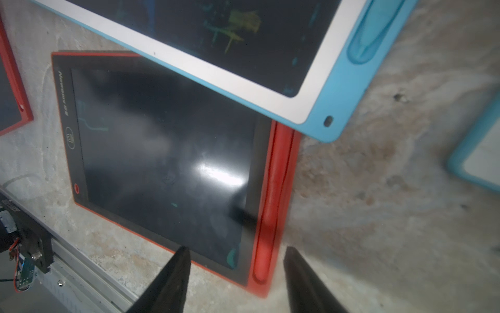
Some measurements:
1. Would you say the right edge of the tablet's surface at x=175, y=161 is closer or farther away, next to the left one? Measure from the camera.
closer
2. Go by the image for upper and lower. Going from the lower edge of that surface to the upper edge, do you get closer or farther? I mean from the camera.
closer
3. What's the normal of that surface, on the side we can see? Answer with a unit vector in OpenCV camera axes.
[-0.31, 0.25, -0.91]
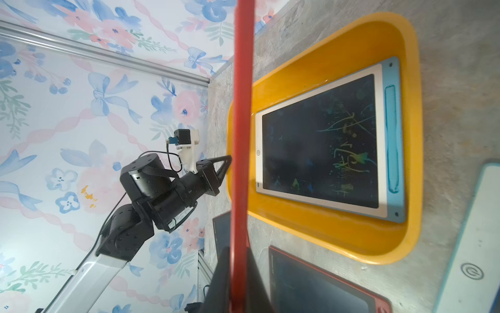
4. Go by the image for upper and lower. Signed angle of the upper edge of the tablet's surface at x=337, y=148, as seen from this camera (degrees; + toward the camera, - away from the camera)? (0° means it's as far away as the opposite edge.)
-3
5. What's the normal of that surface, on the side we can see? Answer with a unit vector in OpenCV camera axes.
[-0.82, -0.02, -0.57]
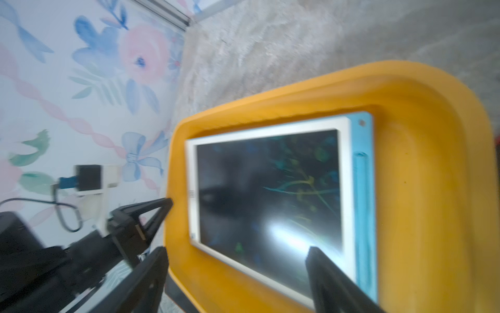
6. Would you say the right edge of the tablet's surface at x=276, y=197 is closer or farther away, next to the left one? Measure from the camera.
closer
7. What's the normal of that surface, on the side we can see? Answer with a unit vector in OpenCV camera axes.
[-0.61, 0.04, -0.79]
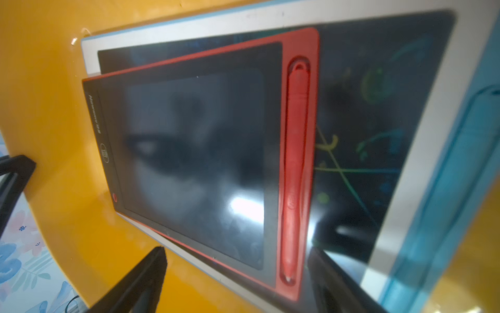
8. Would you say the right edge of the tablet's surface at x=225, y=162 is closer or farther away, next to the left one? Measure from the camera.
closer
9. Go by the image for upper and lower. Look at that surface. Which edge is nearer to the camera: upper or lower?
upper
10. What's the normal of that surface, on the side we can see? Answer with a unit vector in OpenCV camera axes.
[-0.42, 0.26, -0.87]
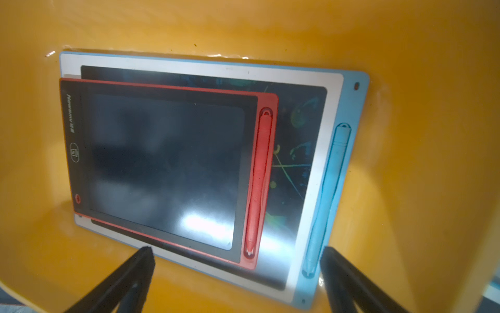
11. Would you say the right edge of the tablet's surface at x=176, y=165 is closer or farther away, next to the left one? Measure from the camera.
closer
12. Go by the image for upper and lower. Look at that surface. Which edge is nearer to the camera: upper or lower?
upper
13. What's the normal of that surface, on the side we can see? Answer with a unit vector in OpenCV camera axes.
[-0.18, 0.22, -0.96]
